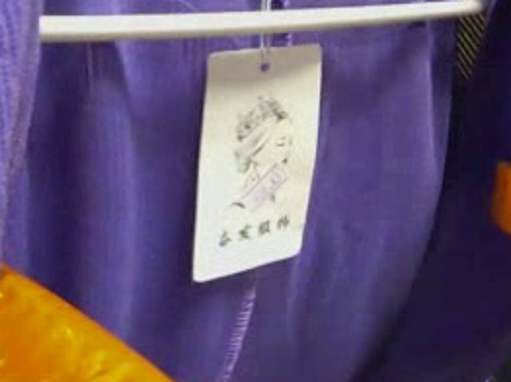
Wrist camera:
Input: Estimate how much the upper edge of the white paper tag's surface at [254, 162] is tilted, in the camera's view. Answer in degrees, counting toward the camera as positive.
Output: 17
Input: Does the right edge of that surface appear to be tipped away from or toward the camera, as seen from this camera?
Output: away
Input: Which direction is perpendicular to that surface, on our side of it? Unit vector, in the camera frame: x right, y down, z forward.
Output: [0.55, 0.29, -0.78]
